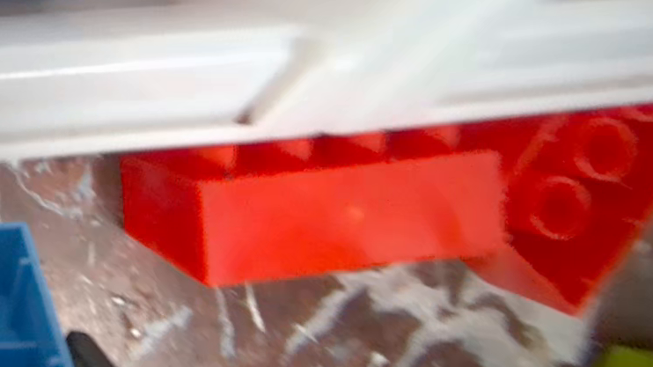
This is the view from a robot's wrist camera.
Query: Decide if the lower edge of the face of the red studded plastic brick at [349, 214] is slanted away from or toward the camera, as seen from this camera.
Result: away
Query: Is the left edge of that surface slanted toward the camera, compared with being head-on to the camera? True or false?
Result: true
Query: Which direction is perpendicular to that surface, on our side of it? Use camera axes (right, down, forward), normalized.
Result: x=0.66, y=0.19, z=-0.73
